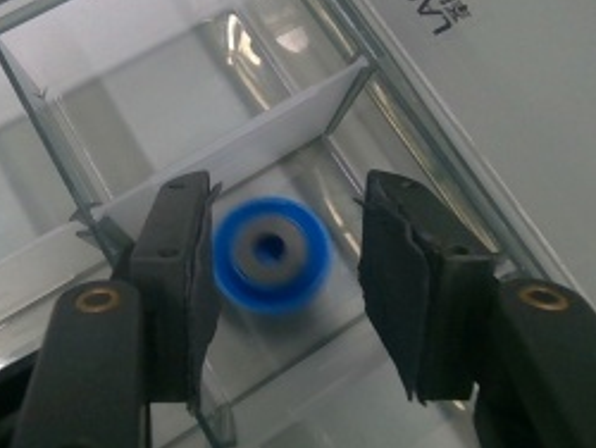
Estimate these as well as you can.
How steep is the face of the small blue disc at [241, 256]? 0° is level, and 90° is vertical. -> 9°.
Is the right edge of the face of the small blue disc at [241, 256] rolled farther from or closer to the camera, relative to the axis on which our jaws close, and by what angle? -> 6° farther from the camera.
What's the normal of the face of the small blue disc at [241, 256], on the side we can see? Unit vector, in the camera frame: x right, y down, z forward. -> x=0.21, y=-0.04, z=-0.98
